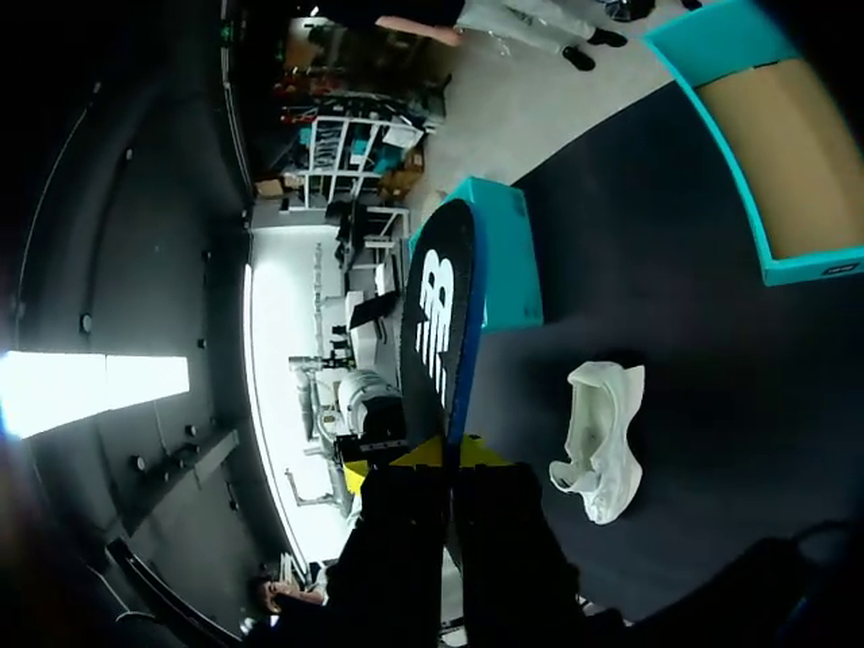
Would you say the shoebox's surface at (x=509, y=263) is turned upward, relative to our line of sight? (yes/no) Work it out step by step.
Normal (right, down, forward): x=0.41, y=-0.11, z=-0.91
Result: Yes

